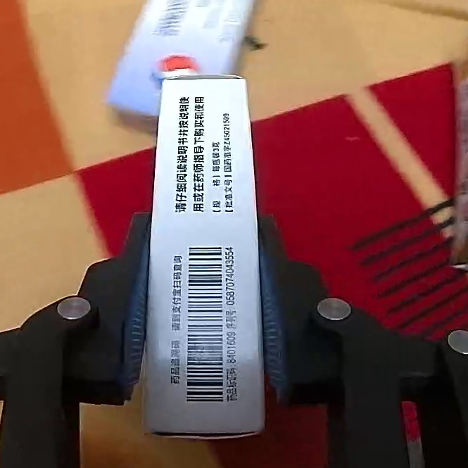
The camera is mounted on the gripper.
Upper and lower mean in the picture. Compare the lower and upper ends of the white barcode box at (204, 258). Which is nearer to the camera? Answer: Lower.
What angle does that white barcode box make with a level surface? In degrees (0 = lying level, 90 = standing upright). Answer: 13 deg.
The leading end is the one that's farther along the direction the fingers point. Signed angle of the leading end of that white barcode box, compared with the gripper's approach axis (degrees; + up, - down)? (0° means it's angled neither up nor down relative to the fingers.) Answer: 35
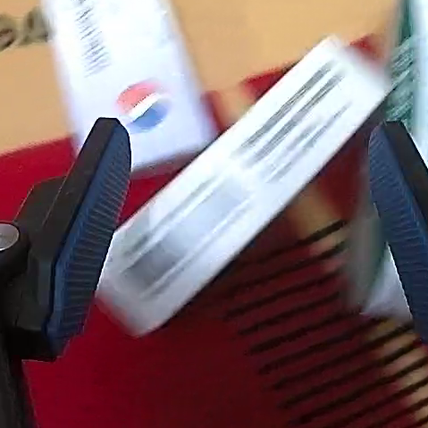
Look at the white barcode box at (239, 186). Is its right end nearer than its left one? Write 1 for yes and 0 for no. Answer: 0
